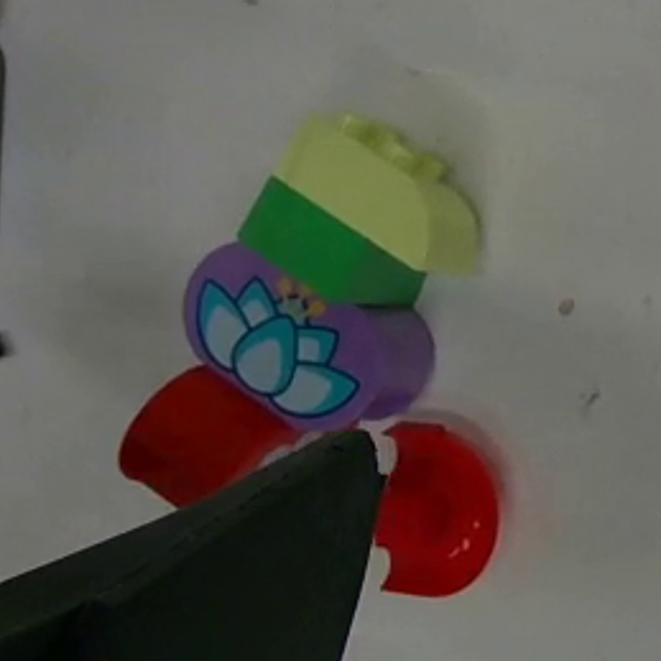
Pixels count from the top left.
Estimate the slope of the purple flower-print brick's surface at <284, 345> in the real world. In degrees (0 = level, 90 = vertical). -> 15°
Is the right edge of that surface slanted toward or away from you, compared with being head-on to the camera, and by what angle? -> 32° toward me
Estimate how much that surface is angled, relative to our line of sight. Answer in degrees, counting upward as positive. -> -2
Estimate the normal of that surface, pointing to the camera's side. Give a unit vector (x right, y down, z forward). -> (-0.49, 0.02, -0.87)
